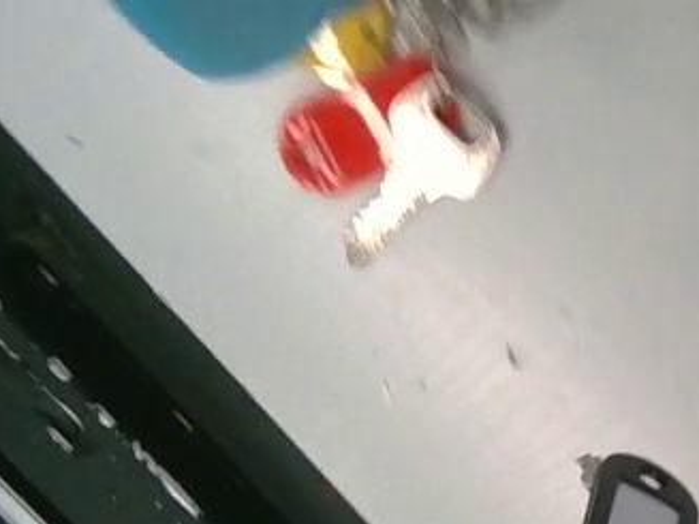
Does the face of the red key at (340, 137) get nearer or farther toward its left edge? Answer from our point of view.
farther
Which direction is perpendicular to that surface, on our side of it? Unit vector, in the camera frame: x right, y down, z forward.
x=-0.41, y=0.17, z=-0.90
